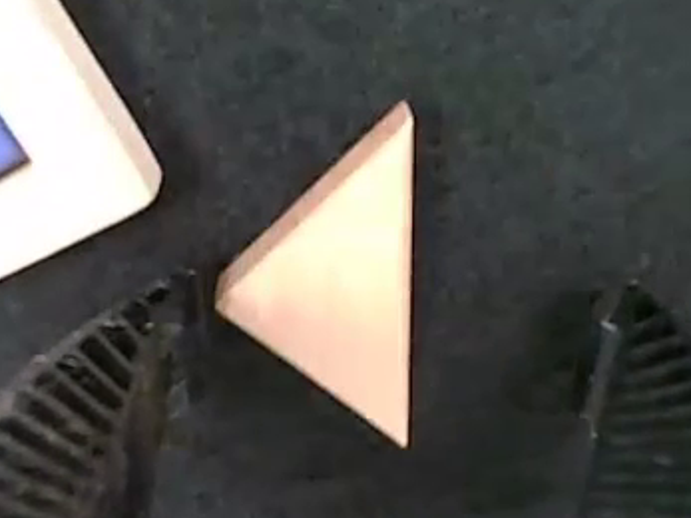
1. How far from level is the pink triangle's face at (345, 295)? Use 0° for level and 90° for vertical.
3°.
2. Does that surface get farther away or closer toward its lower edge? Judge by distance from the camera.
Farther away.
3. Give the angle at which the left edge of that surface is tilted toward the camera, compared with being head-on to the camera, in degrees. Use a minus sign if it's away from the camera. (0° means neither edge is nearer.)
6
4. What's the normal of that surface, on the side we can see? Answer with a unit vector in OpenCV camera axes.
x=0.09, y=0.48, z=-0.87
